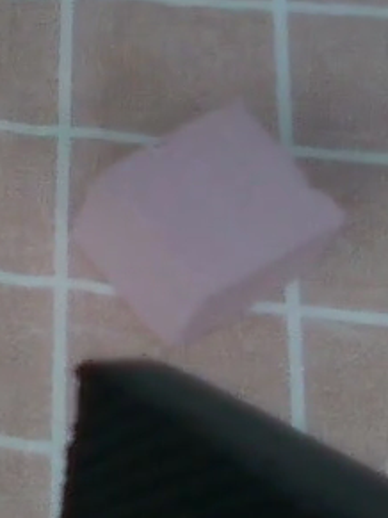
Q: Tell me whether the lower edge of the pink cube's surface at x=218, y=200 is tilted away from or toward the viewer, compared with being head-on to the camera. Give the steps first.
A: Normal (right, down, forward): (0.21, -0.38, -0.90)
Result: toward the viewer
